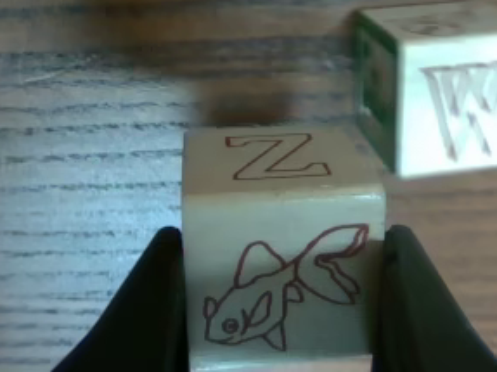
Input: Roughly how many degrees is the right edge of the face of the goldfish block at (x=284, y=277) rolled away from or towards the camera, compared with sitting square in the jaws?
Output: away by 5°
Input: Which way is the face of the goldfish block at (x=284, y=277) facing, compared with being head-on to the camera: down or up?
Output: down
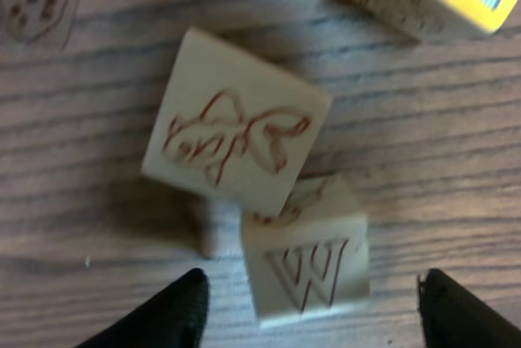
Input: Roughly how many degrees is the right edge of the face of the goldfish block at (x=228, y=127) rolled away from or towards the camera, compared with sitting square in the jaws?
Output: away by 9°
